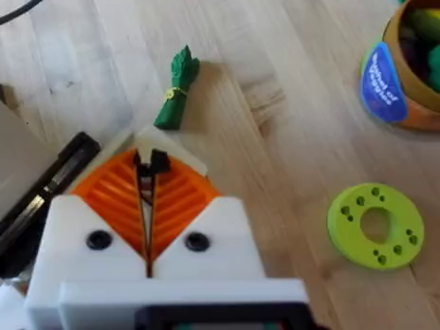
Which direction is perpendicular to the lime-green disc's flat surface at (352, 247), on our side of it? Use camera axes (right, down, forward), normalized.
(0.14, -0.25, -0.96)
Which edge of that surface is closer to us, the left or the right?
Left
